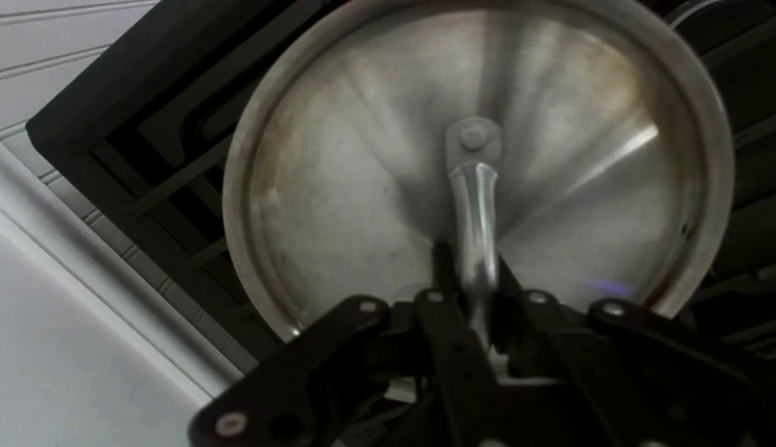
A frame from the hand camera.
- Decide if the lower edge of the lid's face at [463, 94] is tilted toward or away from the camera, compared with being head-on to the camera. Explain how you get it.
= Normal (right, down, forward): (-0.03, 0.46, -0.89)
Result: away
